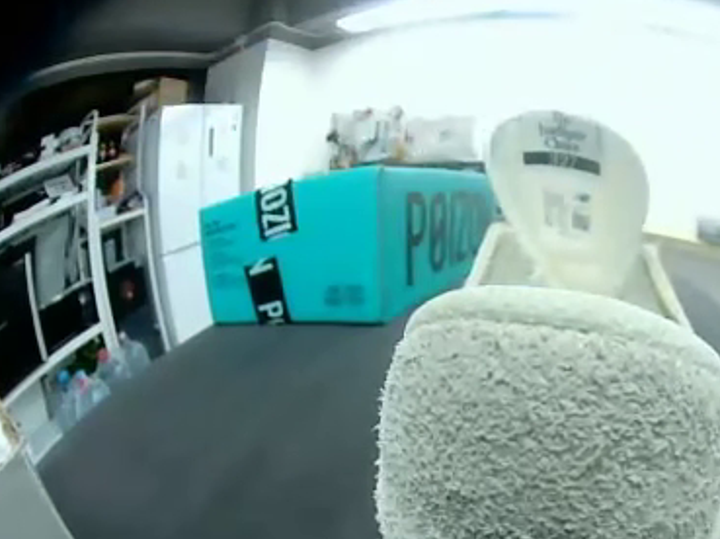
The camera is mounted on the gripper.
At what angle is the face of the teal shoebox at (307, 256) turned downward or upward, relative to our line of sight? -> Down by 14°
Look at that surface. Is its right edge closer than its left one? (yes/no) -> Yes
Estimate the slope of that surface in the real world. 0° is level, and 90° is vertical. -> 89°
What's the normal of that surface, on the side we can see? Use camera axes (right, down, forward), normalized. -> x=-0.53, y=0.21, z=-0.82
